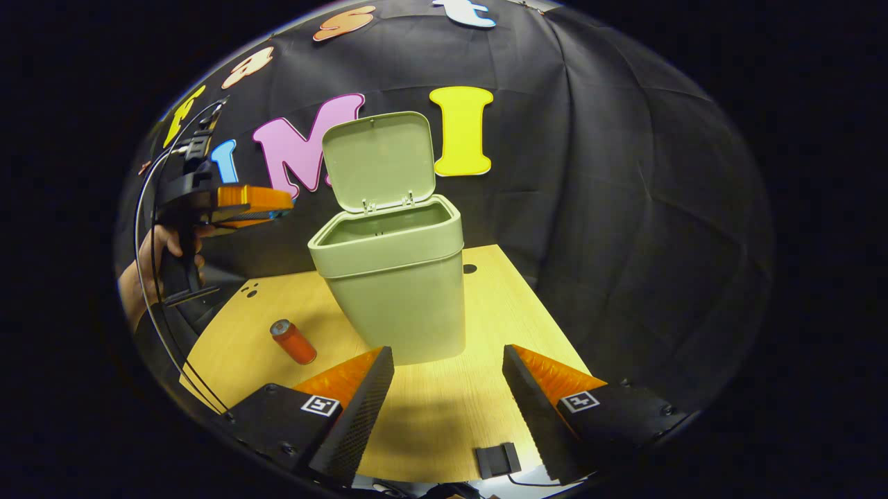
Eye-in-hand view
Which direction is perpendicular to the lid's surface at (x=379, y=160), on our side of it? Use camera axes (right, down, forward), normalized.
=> x=0.20, y=0.54, z=-0.82
